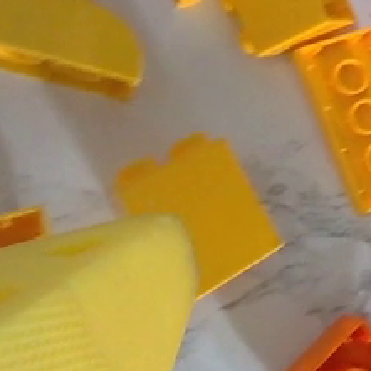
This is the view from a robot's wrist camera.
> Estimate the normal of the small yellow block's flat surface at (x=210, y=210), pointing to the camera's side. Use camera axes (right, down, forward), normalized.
x=0.10, y=-0.08, z=-0.99
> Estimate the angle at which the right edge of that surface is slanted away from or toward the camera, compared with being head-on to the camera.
7° away from the camera
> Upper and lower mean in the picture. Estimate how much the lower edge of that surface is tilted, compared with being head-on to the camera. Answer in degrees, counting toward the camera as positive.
3
